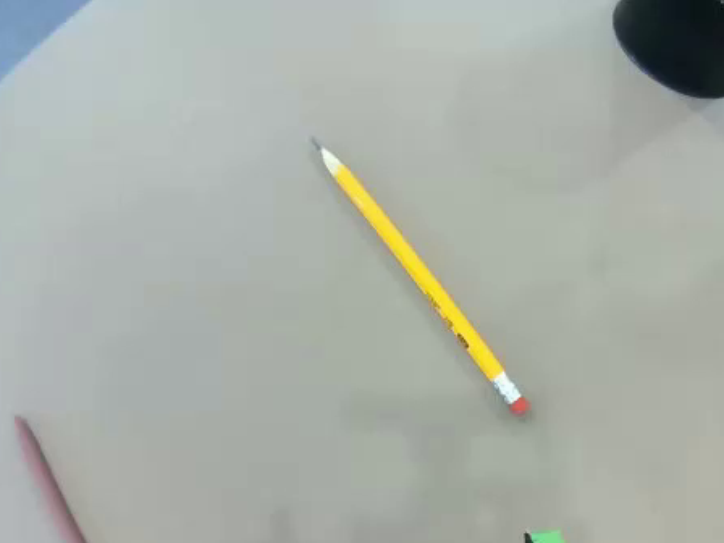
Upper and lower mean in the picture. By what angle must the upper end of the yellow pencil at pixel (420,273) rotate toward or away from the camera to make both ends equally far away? Turn it toward the camera by 18°
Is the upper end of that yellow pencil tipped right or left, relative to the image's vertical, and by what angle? Left by 38°
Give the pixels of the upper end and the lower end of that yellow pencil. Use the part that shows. (311,139) and (523,413)
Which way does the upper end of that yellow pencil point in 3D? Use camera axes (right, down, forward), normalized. (-0.56, -0.75, 0.34)
